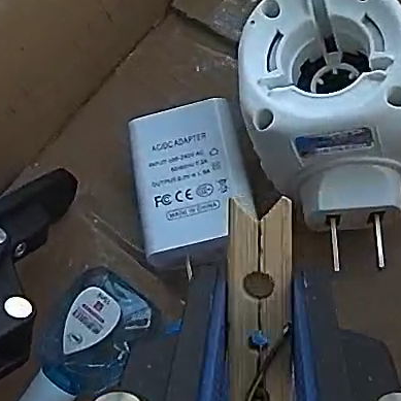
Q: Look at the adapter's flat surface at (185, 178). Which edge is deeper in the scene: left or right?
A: left
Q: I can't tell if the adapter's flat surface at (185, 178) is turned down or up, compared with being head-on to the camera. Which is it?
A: up
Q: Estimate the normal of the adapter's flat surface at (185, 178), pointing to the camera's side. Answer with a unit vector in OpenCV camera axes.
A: (-0.20, -0.34, -0.92)
